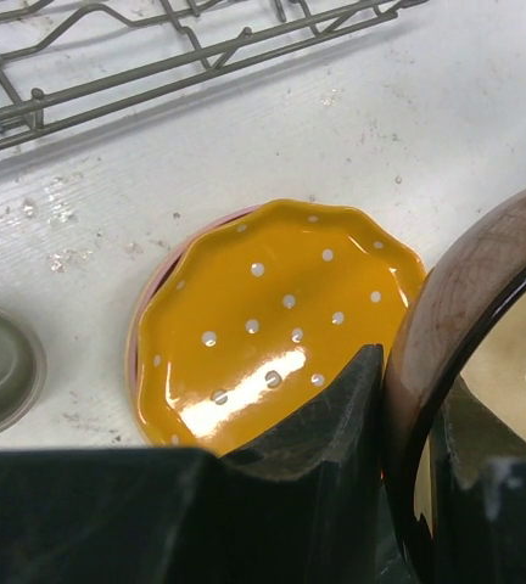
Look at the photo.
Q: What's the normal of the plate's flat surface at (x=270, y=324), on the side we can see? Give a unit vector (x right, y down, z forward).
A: (0.25, 0.07, -0.97)
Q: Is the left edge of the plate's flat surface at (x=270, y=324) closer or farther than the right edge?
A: closer
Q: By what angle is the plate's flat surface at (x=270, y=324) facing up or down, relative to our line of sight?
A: 7° down
